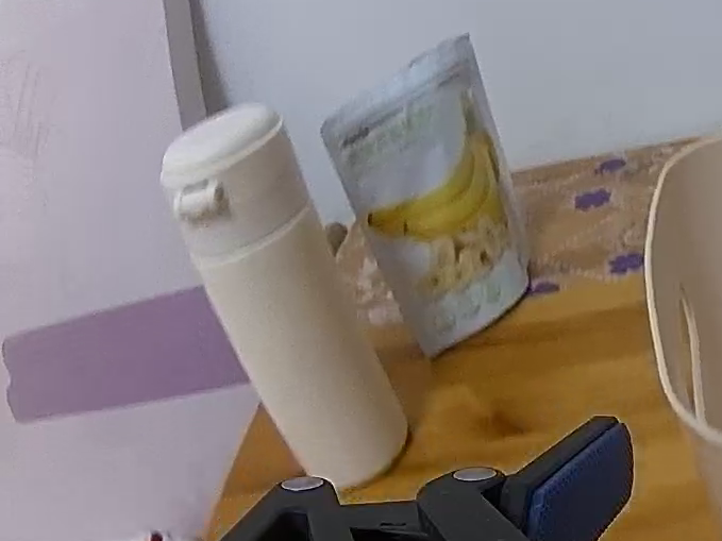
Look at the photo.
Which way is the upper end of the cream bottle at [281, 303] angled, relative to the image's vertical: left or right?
Left.
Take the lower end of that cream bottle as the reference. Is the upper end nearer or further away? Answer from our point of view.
Nearer.
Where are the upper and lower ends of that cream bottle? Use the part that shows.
[207, 118] and [375, 478]
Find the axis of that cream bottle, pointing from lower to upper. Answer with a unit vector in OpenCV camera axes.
[-0.36, -0.83, -0.44]
